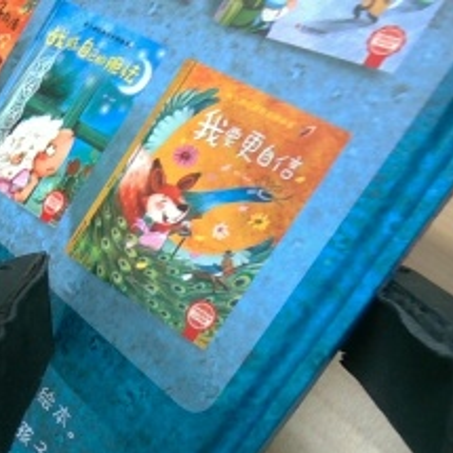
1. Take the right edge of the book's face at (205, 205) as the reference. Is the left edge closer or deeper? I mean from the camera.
deeper
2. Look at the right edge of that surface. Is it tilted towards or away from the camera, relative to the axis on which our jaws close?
towards the camera
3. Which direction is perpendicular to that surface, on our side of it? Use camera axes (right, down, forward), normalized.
(-0.26, -0.19, -0.95)
